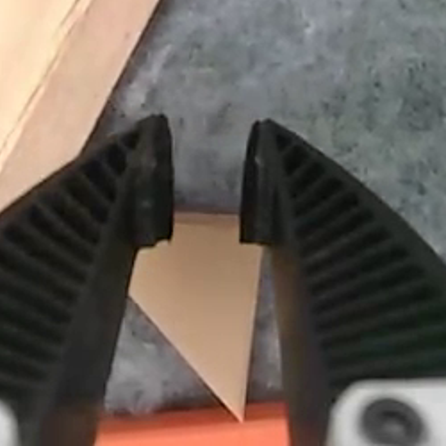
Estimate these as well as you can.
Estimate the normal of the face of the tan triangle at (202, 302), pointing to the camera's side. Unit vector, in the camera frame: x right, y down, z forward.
x=0.12, y=0.33, z=-0.94
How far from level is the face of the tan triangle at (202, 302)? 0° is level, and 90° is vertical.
4 degrees
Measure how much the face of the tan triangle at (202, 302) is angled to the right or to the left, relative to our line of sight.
to the right by 6 degrees
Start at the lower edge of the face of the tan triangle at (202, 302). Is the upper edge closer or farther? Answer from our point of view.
closer
